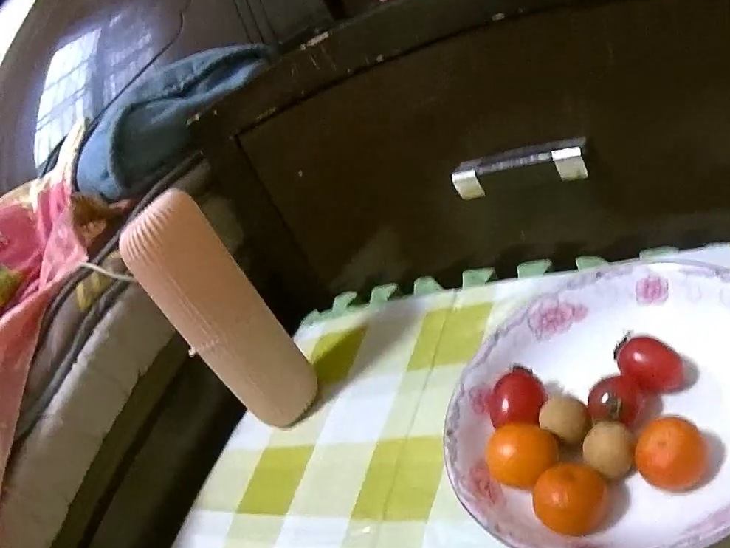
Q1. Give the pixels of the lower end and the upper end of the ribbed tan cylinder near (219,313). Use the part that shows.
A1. (303,413) and (143,210)

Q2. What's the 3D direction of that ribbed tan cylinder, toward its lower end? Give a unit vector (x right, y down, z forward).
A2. (0.48, 0.77, 0.43)

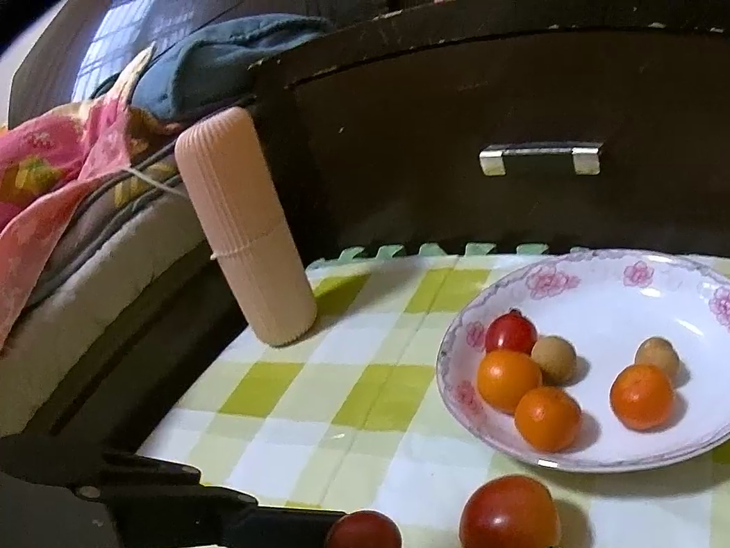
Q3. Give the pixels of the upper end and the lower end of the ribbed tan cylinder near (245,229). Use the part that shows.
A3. (202,120) and (296,338)

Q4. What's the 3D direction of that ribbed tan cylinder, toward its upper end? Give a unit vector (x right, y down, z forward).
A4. (-0.32, -0.84, -0.45)

